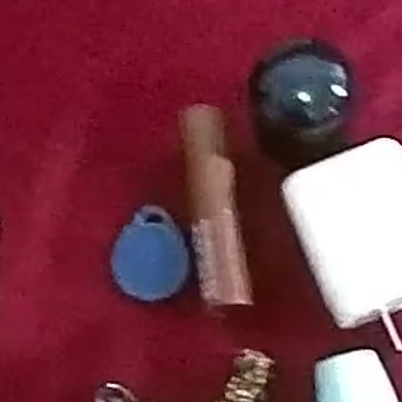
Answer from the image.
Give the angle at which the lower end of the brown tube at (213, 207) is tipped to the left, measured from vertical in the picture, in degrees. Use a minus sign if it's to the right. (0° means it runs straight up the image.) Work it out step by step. Ends: lower (228, 309); upper (199, 106)
Result: -8
